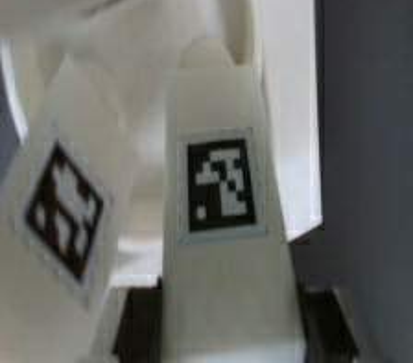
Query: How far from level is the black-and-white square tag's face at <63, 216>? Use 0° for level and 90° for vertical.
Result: 70°
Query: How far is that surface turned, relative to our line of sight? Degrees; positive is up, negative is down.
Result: 18
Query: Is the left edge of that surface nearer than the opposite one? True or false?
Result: true
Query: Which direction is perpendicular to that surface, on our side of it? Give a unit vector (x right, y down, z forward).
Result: x=0.84, y=-0.30, z=-0.44
